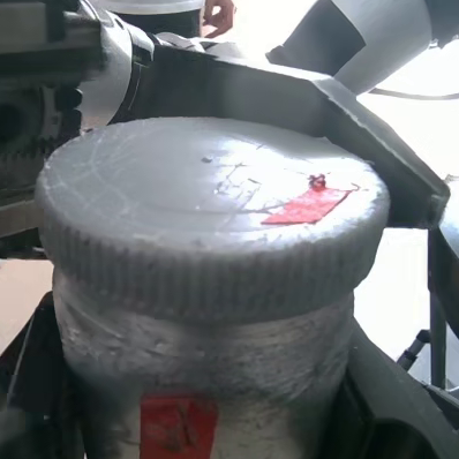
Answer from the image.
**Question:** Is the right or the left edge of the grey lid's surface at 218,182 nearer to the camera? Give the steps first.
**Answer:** Normal (right, down, forward): [0.13, -0.80, -0.59]
Result: left

